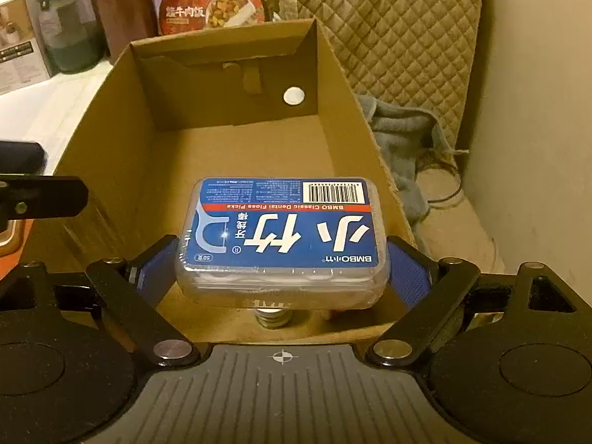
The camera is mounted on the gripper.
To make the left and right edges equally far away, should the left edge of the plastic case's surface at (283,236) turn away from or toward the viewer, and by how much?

turn it toward the viewer by 2°

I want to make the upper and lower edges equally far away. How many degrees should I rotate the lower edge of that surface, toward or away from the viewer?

turn it away from the viewer by 33°

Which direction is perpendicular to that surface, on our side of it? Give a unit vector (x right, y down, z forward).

(-0.01, -0.57, -0.82)

